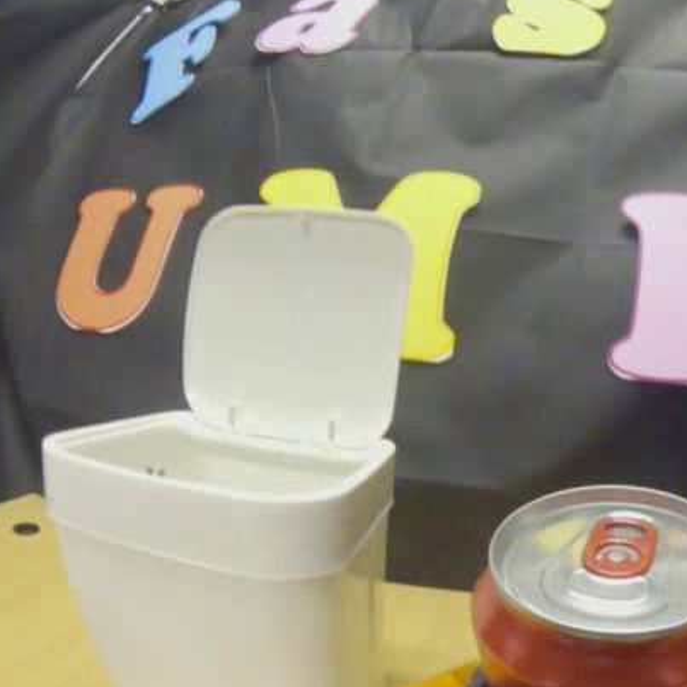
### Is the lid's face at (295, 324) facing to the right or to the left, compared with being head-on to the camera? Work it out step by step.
Normal (right, down, forward): [-0.32, 0.10, -0.94]
Result: To the left.

